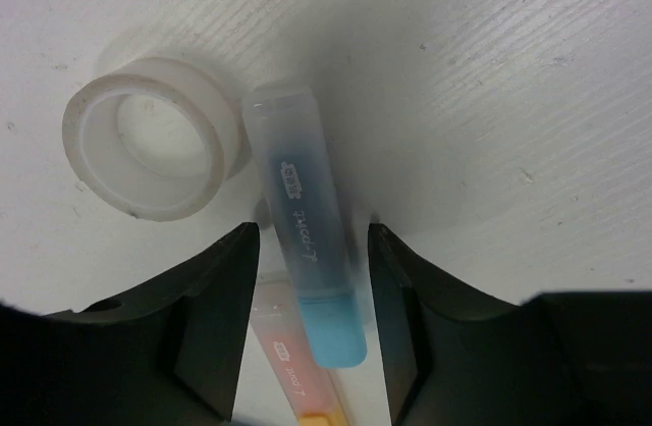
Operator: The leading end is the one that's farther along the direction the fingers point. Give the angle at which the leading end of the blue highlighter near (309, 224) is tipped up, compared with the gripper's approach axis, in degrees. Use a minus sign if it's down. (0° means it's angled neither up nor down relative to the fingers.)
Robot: 66
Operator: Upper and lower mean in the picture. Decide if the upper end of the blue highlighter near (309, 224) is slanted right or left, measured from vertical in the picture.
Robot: left
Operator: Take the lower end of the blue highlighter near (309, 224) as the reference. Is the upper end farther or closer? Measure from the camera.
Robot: closer
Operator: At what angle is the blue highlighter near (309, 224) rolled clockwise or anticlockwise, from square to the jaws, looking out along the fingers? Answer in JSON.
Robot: {"direction": "anticlockwise", "degrees": 12}
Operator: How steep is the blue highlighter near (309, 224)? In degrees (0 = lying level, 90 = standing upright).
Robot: 3 degrees
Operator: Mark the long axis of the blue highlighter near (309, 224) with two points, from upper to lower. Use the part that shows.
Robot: (274, 87) and (346, 368)
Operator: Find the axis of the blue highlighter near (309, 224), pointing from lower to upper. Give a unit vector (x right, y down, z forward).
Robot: (-0.19, -0.85, -0.49)
